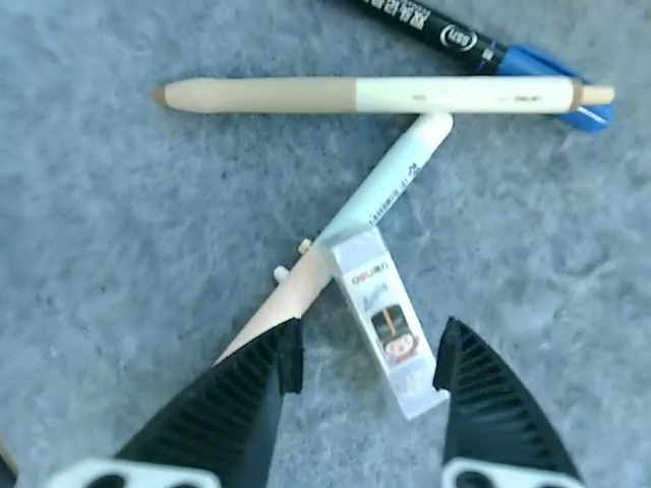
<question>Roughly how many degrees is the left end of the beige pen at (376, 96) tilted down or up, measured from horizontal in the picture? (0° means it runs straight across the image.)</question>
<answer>0°.</answer>
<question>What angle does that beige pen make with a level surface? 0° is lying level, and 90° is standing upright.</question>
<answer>7°.</answer>
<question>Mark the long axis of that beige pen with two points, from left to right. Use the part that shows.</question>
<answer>(154, 97) and (614, 94)</answer>
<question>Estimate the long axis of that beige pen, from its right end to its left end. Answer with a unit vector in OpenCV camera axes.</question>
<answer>x=-0.99, y=-0.03, z=0.14</answer>
